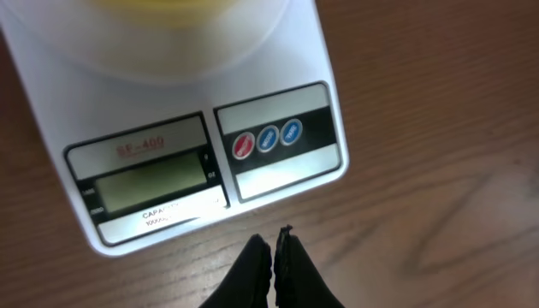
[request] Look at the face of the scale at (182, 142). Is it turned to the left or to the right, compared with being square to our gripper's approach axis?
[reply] Right
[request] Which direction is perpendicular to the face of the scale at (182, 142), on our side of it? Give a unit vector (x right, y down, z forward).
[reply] x=0.26, y=0.14, z=-0.96
